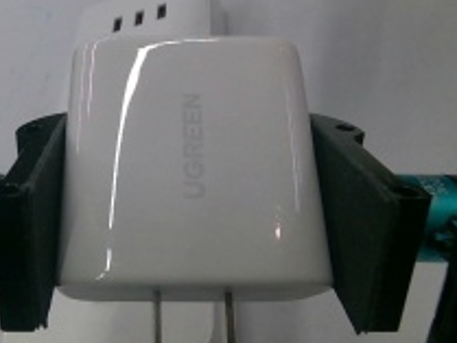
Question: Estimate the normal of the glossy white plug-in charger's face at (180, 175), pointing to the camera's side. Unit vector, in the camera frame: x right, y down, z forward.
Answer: (0.14, -0.36, -0.92)

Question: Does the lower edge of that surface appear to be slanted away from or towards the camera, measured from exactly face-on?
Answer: towards

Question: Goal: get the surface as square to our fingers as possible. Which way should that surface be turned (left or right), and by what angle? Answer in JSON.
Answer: {"turn": "right", "degrees": 2}

